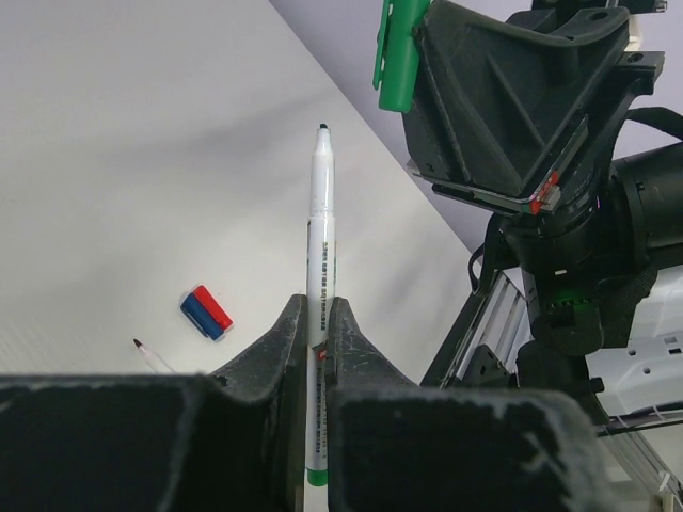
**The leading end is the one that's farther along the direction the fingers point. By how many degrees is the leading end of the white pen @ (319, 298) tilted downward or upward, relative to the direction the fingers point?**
37 deg upward

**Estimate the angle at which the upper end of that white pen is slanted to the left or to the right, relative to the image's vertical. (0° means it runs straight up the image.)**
2 deg to the right

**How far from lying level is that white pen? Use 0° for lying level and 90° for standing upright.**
27 deg

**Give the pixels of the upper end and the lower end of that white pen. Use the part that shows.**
(326, 124) and (311, 485)

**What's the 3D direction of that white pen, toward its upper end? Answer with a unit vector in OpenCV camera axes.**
(0.04, -1.00, 0.06)

